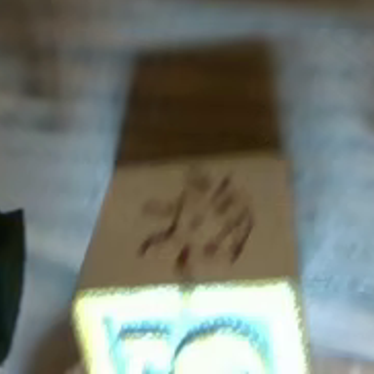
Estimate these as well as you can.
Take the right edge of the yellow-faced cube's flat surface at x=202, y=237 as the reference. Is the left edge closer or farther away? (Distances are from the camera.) farther away
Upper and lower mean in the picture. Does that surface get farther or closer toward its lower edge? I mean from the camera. closer
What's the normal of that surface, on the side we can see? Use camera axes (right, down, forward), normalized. (-0.13, -0.85, -0.51)
